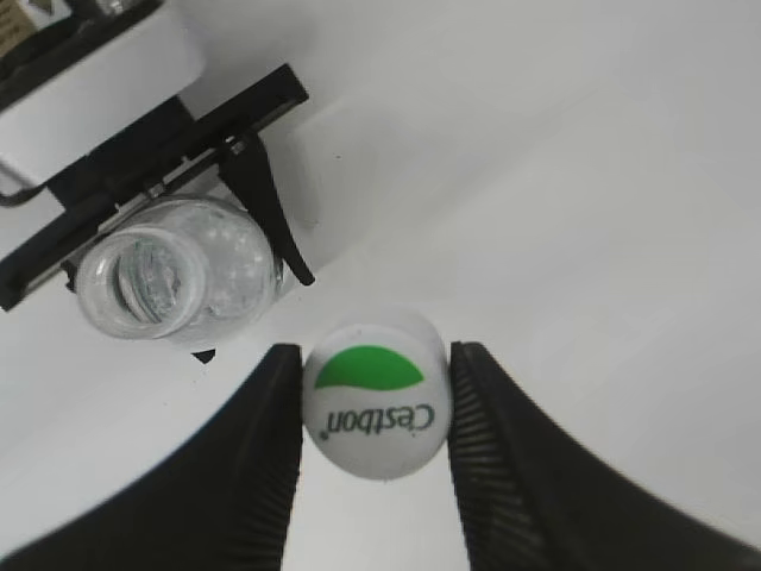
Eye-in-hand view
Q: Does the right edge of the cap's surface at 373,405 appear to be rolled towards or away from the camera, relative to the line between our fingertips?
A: Towards.
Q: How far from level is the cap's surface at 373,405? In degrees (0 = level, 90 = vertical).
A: 17°.
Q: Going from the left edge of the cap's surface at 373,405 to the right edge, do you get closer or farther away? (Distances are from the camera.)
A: Closer.
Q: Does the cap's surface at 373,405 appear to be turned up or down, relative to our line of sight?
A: Down.
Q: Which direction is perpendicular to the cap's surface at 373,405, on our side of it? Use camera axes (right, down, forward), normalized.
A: x=-0.20, y=0.19, z=-0.96
